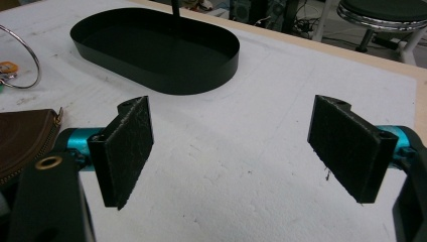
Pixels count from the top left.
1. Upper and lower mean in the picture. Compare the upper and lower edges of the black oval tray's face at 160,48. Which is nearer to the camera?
lower
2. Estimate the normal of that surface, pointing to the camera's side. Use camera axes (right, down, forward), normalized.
[-0.02, -0.68, -0.73]
